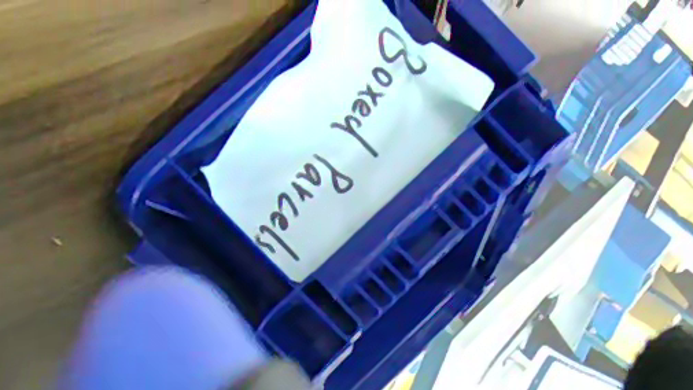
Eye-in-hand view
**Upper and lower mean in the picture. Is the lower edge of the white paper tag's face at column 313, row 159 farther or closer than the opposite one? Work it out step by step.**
Normal (right, down, forward): (0.06, -0.34, -0.94)
Result: Closer

